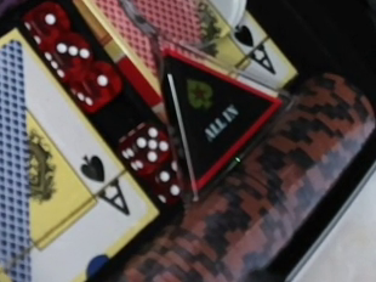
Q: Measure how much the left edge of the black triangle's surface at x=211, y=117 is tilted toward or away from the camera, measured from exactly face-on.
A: toward by 28°
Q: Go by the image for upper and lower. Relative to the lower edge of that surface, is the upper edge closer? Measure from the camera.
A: no
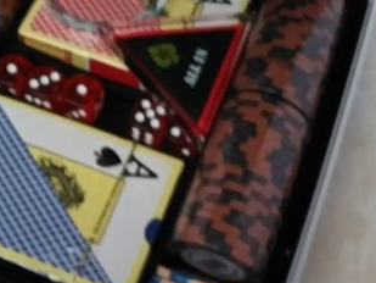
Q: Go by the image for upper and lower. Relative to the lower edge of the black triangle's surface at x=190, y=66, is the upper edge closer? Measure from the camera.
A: no
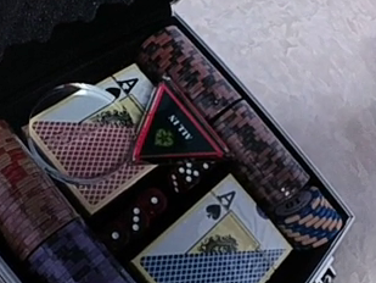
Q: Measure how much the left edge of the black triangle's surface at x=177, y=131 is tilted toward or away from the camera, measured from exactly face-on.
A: toward by 24°
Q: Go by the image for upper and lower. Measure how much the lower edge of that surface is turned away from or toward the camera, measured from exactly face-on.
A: toward by 28°
